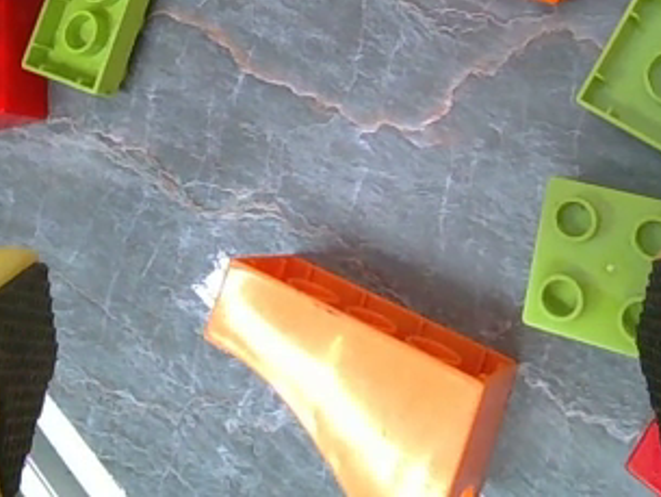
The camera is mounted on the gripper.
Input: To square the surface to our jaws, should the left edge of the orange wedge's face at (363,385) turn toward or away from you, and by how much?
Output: turn it toward me by 24°
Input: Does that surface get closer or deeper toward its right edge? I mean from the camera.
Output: closer
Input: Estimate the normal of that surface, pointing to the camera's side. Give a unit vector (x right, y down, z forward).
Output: (-0.42, 0.03, -0.91)
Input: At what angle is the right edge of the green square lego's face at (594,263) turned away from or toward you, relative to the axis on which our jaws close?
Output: toward me by 25°
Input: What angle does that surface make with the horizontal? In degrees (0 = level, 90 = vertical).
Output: 2°
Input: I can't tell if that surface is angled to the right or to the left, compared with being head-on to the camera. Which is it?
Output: to the left
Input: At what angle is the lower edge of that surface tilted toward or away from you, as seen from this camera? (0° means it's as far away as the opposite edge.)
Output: 0°
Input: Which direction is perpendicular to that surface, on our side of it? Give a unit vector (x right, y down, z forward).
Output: (-0.43, -0.02, -0.90)
